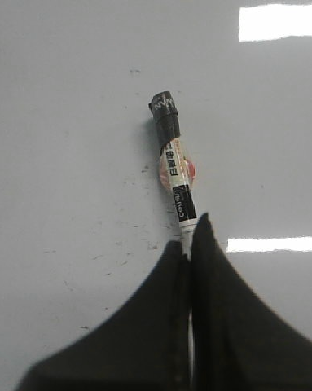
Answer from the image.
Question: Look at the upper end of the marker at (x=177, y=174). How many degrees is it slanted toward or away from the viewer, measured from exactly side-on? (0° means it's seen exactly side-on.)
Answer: 11 degrees away.

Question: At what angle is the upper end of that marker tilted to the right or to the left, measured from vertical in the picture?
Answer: 12 degrees left.

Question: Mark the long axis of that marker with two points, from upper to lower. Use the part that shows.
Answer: (x=160, y=92) and (x=194, y=254)

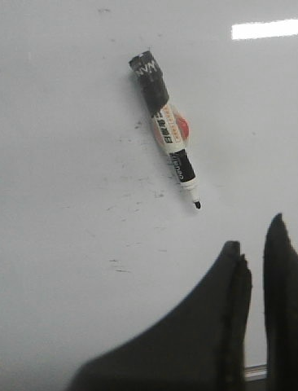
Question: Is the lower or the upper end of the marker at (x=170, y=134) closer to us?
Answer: Upper.

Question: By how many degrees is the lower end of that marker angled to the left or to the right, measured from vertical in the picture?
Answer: 21 degrees right.

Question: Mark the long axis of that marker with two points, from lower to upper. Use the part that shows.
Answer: (x=198, y=208) and (x=139, y=53)

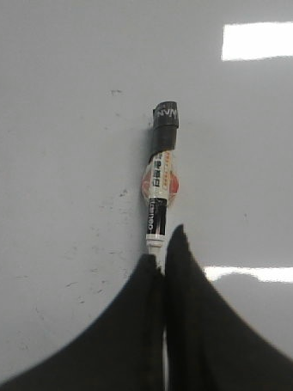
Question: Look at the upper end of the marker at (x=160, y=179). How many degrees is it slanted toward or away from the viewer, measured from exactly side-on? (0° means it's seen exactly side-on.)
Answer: 13 degrees away.

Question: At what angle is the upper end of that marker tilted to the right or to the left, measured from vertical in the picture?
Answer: 6 degrees right.

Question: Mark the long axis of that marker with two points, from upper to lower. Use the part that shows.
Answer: (x=168, y=101) and (x=153, y=256)

